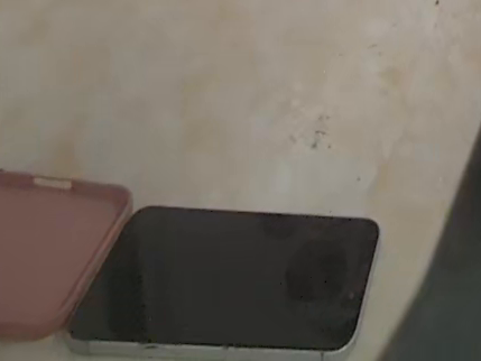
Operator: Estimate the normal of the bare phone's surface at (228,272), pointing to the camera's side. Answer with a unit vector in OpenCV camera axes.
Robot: x=-0.10, y=-0.69, z=-0.72
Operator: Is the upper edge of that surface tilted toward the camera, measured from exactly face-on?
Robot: No
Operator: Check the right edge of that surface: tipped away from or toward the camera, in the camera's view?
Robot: Toward
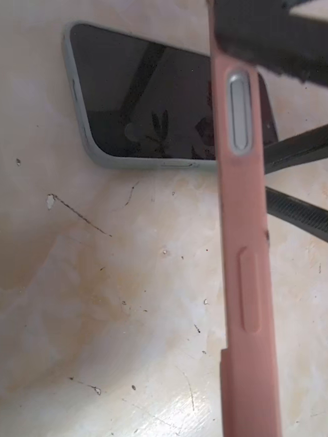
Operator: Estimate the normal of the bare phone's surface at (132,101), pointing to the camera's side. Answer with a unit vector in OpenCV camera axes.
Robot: x=0.46, y=-0.31, z=-0.83
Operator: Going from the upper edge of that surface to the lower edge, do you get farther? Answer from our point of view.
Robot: No
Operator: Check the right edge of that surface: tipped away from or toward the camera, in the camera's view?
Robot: Away
